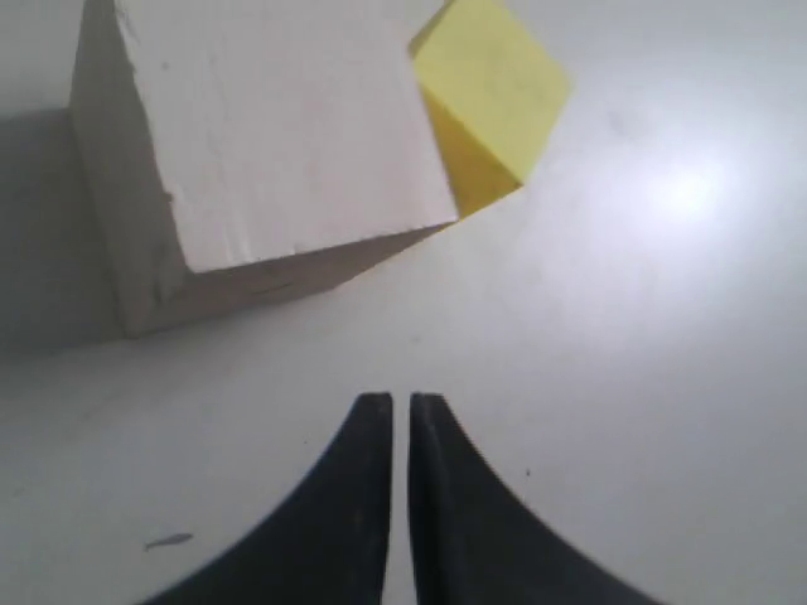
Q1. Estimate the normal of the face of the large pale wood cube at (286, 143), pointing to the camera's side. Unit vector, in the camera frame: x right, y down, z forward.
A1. (0.53, -0.18, -0.83)

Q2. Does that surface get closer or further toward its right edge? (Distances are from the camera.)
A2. Further.

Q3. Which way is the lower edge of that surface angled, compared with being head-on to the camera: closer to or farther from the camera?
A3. Closer.

